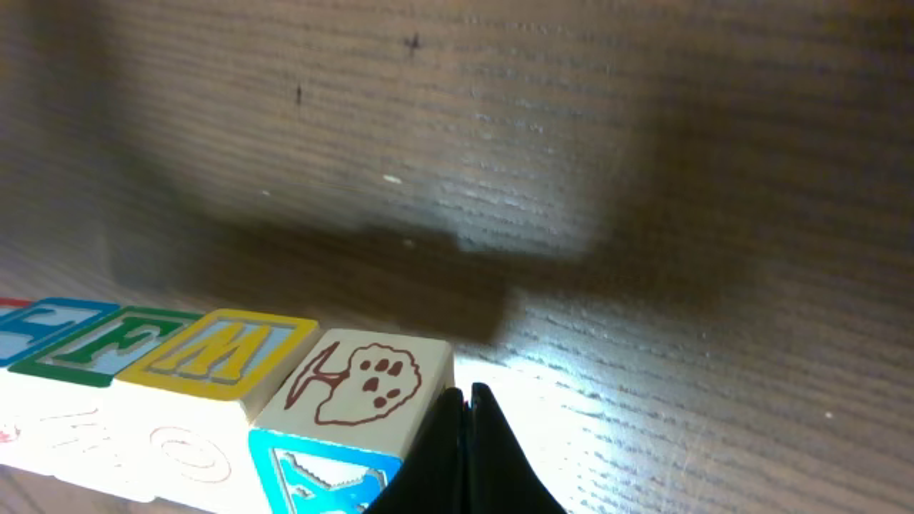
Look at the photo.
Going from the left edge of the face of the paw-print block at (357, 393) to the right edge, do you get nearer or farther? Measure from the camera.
Nearer.
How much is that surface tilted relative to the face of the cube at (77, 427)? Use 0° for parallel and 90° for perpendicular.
81 deg.
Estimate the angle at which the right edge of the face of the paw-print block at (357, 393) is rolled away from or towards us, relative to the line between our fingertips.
5 deg towards us.
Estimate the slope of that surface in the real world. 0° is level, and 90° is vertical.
71 deg.
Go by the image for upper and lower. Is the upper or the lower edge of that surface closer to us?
The lower edge.
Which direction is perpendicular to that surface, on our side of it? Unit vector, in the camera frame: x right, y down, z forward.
(-0.07, -0.86, -0.51)
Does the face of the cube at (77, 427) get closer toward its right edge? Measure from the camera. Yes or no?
Yes.
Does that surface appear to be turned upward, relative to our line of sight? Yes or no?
No.
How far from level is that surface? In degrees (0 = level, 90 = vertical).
11 deg.
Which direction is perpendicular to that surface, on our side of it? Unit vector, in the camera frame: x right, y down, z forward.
(-0.28, 0.37, -0.89)
